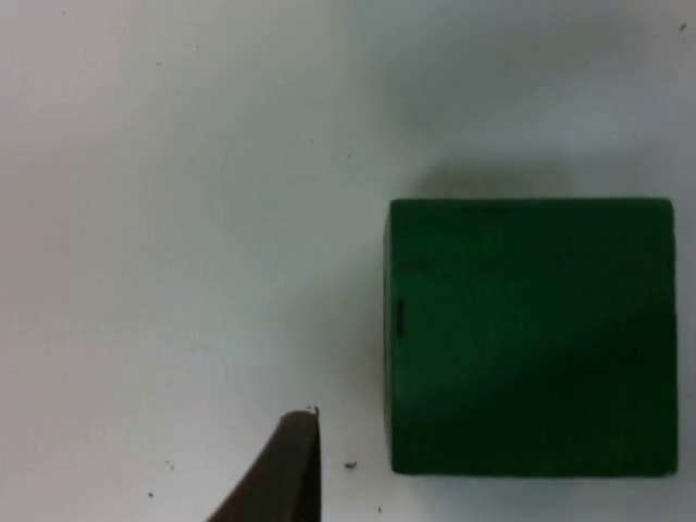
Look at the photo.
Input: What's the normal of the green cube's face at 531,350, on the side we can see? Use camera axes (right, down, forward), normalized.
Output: x=-0.05, y=-0.07, z=-1.00
